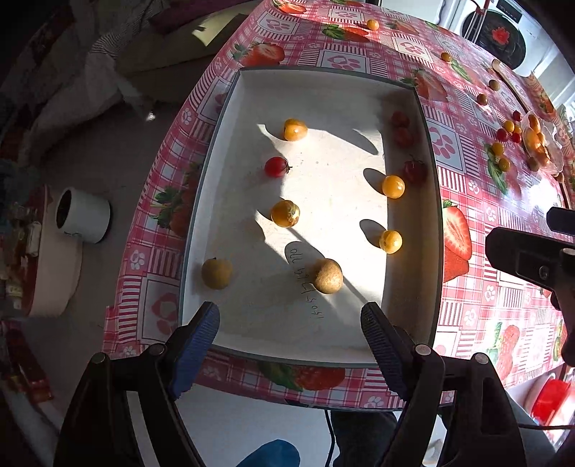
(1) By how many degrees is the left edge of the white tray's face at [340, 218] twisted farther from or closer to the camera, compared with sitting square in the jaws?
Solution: Farther by 5°.
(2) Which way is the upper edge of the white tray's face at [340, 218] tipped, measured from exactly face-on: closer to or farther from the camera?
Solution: Farther.
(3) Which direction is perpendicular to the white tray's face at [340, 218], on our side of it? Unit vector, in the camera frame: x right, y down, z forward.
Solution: (-0.08, -0.21, -0.97)
